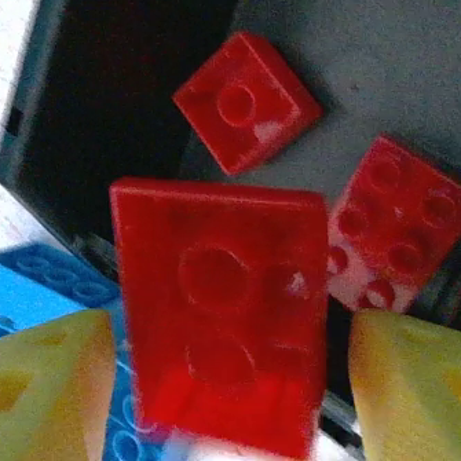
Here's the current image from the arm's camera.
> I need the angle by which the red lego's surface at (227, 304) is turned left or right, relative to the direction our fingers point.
Left by 13°.
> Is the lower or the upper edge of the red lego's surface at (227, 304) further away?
Lower.
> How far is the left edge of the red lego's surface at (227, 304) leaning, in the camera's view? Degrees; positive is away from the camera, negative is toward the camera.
16
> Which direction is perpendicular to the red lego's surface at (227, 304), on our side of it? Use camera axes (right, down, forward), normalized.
x=-0.22, y=0.41, z=-0.88
